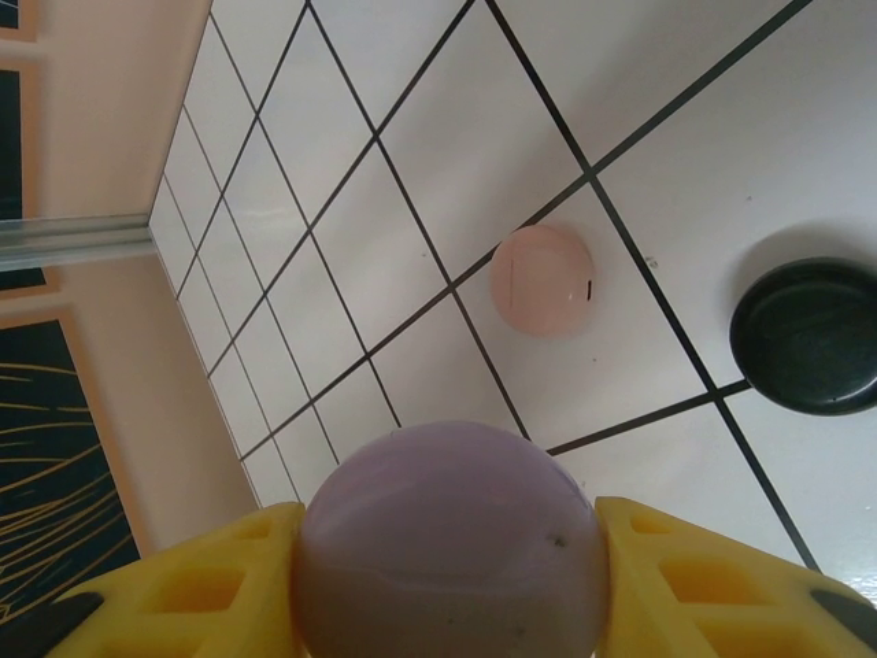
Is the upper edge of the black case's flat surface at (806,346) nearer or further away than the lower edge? Nearer.
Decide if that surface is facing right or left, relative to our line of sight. Left.
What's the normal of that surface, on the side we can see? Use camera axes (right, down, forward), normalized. x=-0.70, y=0.22, z=-0.68
